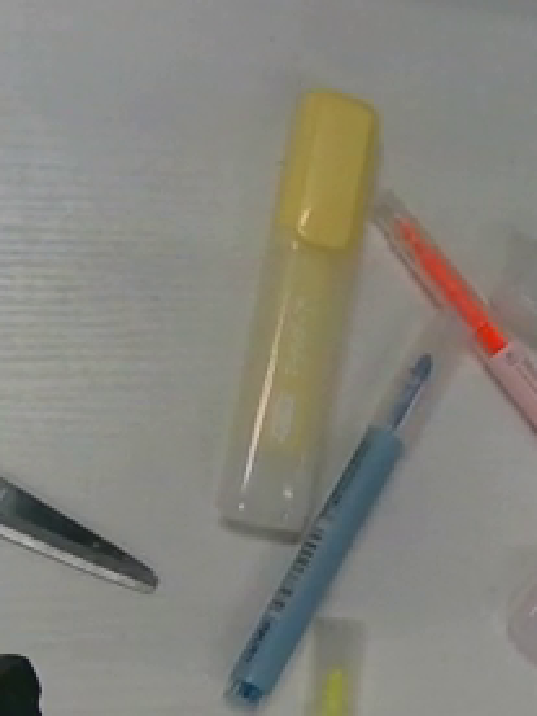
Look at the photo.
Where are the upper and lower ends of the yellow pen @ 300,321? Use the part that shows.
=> 349,95 and 256,530
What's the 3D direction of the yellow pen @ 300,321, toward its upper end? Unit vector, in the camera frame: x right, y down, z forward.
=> [0.21, -0.96, 0.20]
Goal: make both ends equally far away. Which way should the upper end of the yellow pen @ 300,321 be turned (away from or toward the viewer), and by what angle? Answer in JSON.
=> {"turn": "toward", "degrees": 14}
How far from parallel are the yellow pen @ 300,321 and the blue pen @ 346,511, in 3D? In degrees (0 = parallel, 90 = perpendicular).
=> 22 deg
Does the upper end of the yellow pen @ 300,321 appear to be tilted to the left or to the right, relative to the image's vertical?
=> Right
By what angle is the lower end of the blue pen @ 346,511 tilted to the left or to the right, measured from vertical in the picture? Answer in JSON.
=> {"direction": "left", "degrees": 29}
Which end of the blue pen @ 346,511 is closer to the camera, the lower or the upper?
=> The lower end
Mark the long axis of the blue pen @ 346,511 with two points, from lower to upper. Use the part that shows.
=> 238,702 and 456,318
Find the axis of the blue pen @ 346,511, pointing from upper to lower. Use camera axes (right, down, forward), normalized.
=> [-0.50, 0.78, -0.38]
